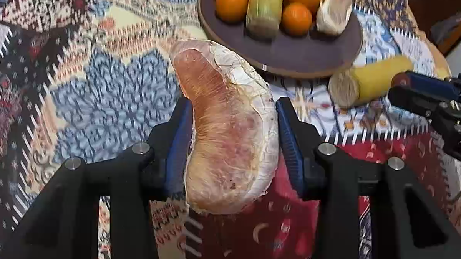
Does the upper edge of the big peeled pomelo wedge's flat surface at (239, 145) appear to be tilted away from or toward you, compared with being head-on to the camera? Away from me
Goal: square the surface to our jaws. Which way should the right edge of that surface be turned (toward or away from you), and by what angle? Turn it 7° away from me
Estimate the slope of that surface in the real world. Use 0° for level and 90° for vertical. 19°
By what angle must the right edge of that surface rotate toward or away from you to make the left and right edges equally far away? Turn it 6° away from me
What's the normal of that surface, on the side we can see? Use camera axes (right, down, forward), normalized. [-0.13, -0.24, -0.96]
